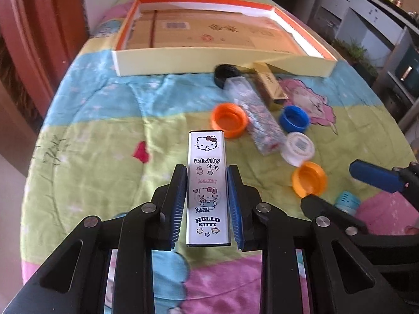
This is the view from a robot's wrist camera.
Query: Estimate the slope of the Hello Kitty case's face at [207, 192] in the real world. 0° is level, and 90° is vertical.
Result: 8°
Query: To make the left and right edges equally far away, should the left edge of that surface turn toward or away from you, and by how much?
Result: turn it 2° away from me
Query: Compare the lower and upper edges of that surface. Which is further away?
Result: upper
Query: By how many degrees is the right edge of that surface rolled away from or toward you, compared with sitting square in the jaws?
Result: 1° away
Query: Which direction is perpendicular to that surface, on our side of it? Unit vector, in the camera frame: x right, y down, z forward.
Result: (0.03, -0.40, -0.91)
